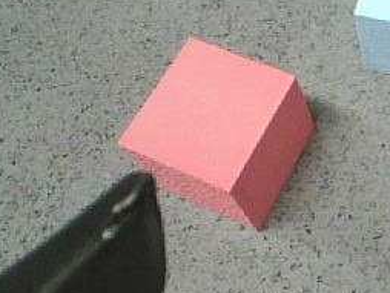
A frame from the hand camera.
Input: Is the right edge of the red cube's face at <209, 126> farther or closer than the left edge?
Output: closer
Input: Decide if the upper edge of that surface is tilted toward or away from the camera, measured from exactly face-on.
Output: away from the camera
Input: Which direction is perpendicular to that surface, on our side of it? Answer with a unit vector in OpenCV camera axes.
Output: x=-0.29, y=-0.38, z=-0.88
